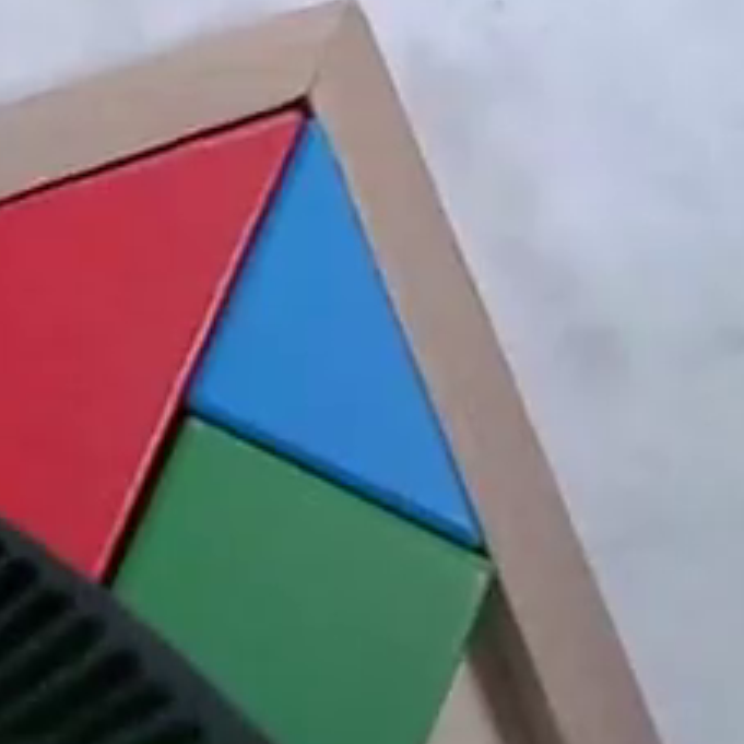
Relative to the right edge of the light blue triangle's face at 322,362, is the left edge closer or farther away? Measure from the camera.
Closer.
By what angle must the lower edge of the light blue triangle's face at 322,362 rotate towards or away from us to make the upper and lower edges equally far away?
Turn it away from us by 8 degrees.
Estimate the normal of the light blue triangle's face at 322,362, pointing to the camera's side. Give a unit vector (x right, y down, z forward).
(0.39, -0.12, -0.91)
